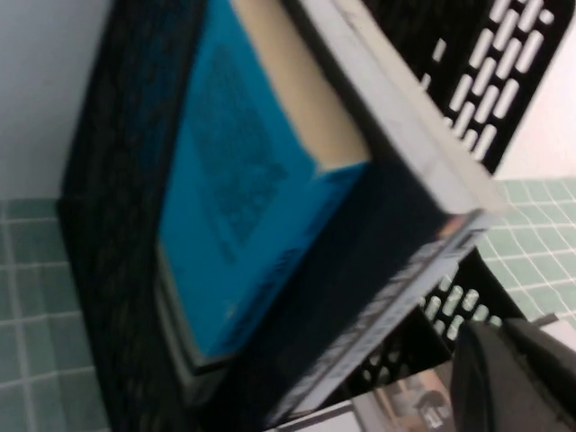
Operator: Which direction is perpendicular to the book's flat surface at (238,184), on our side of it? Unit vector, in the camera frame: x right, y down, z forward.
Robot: (-0.83, 0.02, -0.55)
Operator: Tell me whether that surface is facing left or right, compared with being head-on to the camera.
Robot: left
